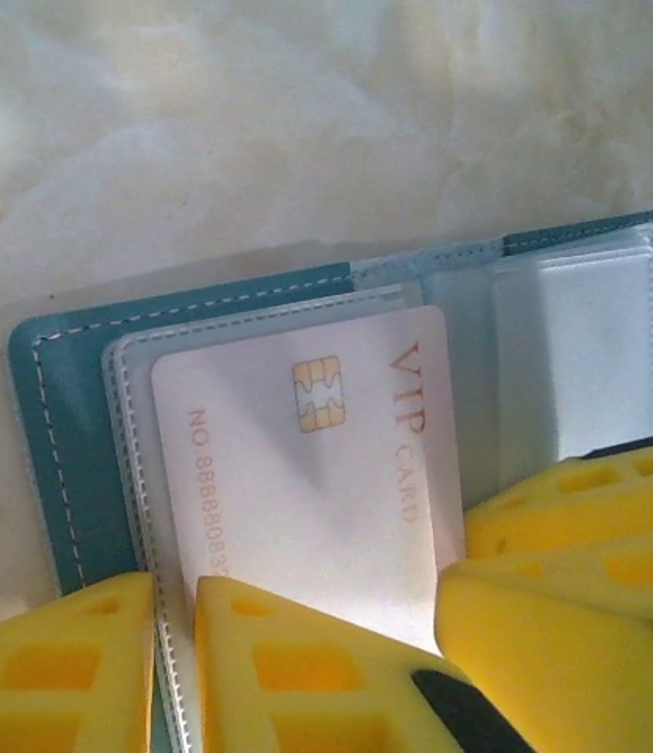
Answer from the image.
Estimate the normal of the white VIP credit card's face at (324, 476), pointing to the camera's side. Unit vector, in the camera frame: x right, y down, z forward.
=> (0.56, 0.06, -0.83)
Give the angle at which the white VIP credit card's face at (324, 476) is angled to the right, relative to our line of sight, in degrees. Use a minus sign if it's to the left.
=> 34
